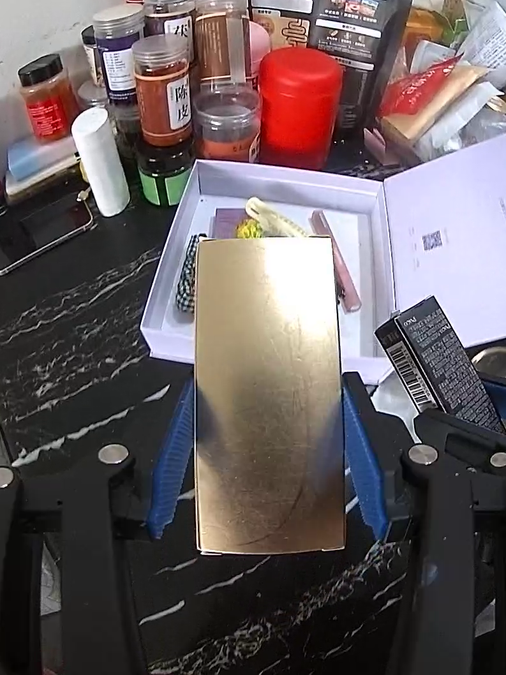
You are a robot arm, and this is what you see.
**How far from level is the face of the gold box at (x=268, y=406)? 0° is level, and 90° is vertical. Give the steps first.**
Normal (right, down, forward): x=-0.01, y=-0.15, z=-0.99
Up: x=0.02, y=-0.42, z=-0.91
Result: 16°

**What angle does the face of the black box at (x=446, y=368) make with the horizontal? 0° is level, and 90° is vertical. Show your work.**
Normal (right, down, forward): x=0.18, y=-0.25, z=-0.95
Up: x=0.02, y=-0.42, z=-0.91
Result: 14°

